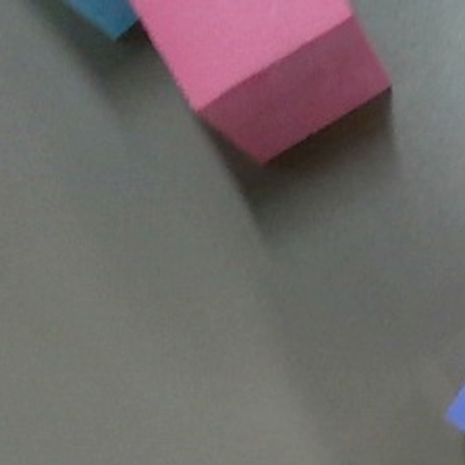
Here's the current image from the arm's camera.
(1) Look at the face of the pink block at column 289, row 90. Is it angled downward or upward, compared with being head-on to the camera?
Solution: Down.
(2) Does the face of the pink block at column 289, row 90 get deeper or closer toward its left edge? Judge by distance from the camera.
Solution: Closer.
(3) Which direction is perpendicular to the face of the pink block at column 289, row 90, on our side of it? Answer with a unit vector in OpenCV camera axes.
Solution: [0.46, 0.82, -0.34]
